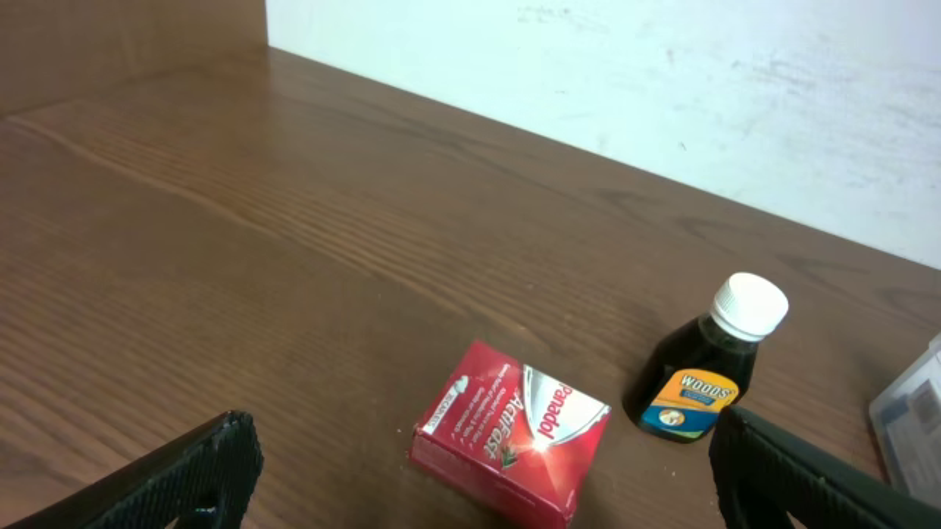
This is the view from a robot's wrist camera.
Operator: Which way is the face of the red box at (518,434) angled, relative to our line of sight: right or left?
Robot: right
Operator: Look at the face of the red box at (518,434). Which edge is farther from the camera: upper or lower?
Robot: upper
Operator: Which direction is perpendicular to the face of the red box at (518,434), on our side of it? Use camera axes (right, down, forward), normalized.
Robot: (0.15, -0.73, -0.67)
